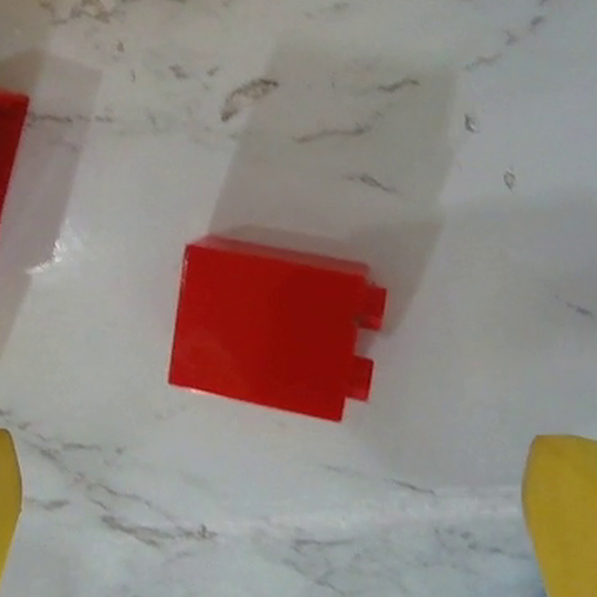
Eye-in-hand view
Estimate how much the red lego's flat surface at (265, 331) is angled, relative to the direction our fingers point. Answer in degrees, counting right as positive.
-11
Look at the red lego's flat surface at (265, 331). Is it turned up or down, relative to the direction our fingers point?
Up.
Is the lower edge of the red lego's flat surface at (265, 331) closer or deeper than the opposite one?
Deeper.
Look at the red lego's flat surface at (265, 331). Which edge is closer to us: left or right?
Right.
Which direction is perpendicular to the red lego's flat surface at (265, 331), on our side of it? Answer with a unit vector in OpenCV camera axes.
(-0.14, 0.22, -0.97)
